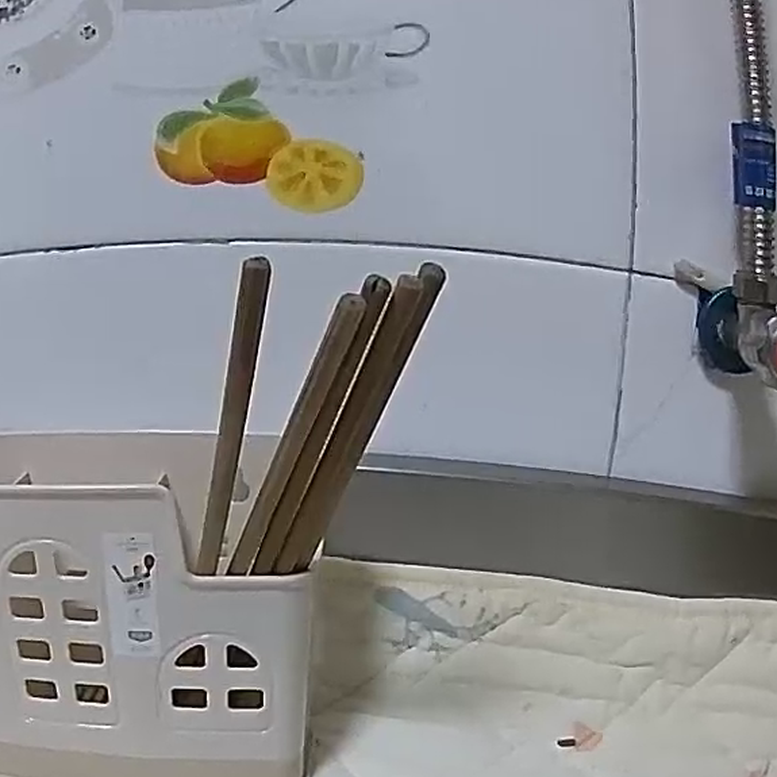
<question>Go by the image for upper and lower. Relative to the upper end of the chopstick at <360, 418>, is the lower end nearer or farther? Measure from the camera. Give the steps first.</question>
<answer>Ends: lower <288, 574>; upper <430, 262>
Axis, upper to lower (right, down, forward): (-0.35, 0.73, 0.59)
Result: Farther.</answer>
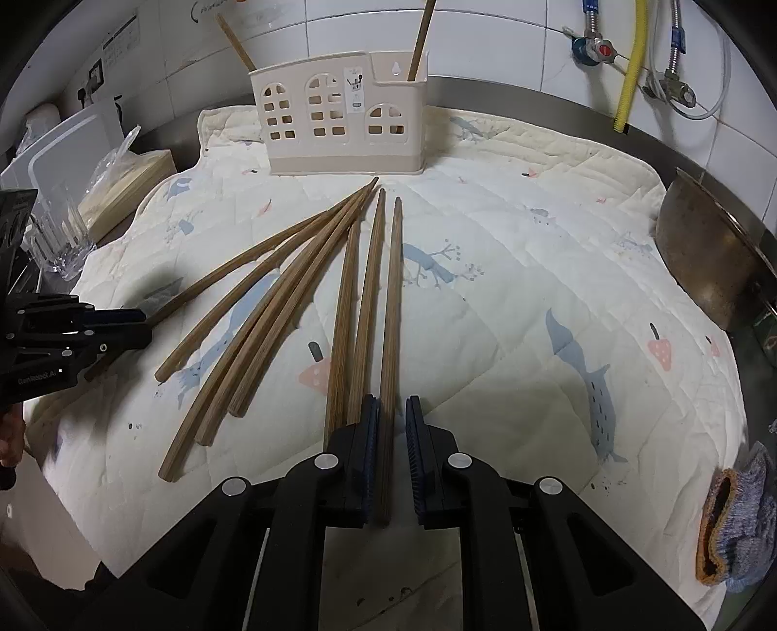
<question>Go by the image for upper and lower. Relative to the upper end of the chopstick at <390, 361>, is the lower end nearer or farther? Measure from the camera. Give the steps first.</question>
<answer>Ends: lower <380, 524>; upper <398, 197>
Axis, upper to lower (right, down, forward): (-0.05, 0.74, -0.67)
Result: Nearer.</answer>
